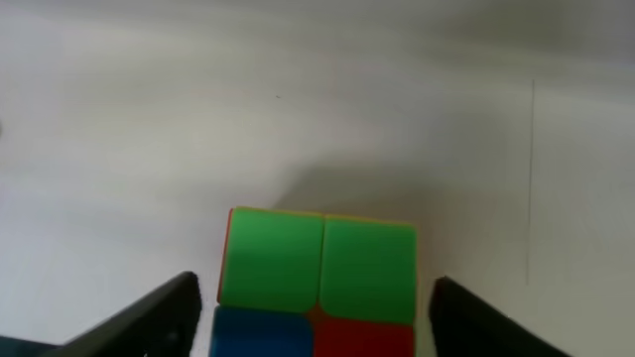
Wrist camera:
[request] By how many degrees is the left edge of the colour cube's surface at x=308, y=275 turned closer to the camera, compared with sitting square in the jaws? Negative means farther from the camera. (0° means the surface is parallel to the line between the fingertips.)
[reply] 1
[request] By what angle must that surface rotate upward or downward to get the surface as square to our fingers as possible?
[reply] Turn it down by 41 degrees.
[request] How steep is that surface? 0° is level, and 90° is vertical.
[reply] 2 degrees.
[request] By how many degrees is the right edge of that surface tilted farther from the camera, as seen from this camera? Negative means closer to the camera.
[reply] 0
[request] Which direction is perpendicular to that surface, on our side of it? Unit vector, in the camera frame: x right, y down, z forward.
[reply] (0.02, -0.23, -0.97)
